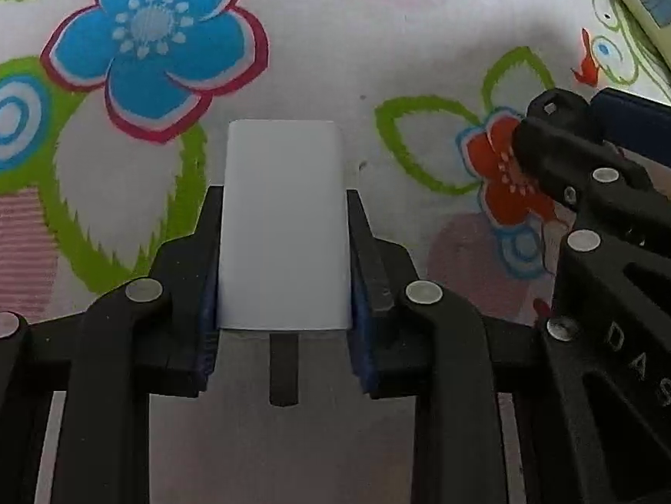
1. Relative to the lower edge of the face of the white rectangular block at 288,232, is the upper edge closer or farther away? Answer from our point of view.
Farther away.
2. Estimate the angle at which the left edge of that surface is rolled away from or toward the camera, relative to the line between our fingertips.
Away by 1 degree.
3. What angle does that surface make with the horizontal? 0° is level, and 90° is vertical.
0 degrees.
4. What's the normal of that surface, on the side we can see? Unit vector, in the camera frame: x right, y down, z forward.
(0.11, -0.22, -0.97)
